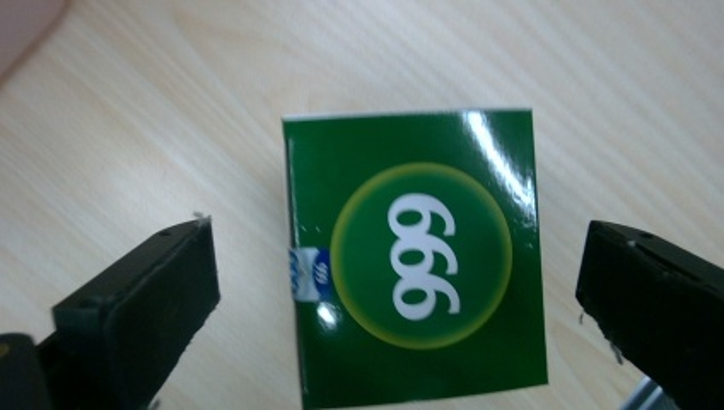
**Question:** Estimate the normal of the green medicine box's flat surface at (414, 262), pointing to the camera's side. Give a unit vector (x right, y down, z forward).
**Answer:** x=0.07, y=0.01, z=-1.00

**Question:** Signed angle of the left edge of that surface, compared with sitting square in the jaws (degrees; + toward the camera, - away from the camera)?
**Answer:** 4

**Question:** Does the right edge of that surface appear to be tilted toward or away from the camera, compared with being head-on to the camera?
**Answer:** Away.

